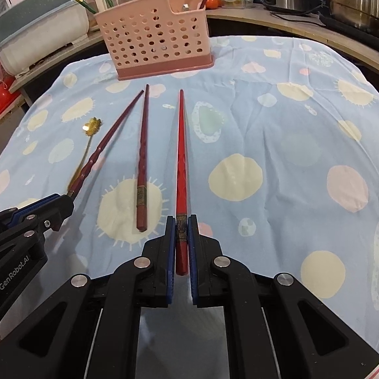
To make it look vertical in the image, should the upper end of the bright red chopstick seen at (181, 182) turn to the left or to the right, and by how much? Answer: 0°
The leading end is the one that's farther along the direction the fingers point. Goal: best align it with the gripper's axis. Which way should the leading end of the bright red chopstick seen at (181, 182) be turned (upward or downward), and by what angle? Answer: turn it downward by 27°
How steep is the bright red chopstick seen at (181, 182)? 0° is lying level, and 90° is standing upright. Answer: 11°
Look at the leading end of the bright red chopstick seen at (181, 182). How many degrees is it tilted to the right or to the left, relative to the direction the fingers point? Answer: 0°
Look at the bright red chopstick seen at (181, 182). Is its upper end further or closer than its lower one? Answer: further
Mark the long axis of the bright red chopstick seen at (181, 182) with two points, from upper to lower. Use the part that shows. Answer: (181, 89) and (182, 275)
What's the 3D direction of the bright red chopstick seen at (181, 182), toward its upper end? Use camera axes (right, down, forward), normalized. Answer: [-0.03, -0.72, 0.69]
